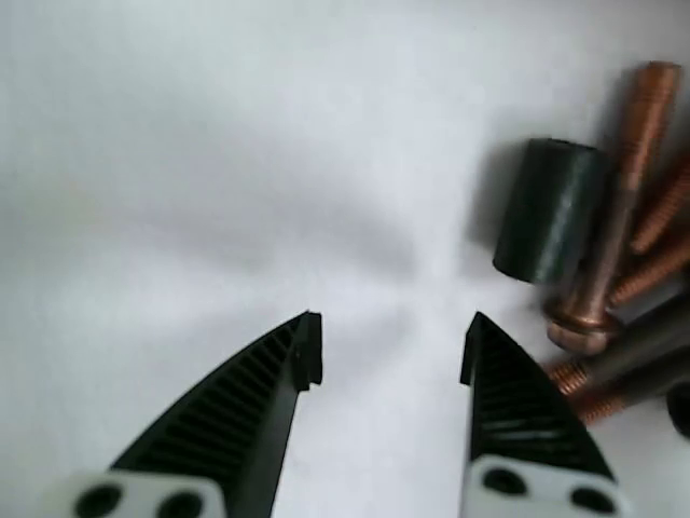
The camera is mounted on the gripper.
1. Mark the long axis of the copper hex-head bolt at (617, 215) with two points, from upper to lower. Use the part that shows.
(663, 62) and (574, 352)
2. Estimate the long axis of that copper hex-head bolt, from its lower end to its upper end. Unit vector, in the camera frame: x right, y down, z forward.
x=0.10, y=-0.93, z=-0.36
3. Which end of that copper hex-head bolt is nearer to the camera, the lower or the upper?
Upper
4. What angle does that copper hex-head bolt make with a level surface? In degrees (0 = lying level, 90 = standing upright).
1 degree
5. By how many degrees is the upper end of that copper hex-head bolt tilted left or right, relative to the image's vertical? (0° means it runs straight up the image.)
17 degrees right
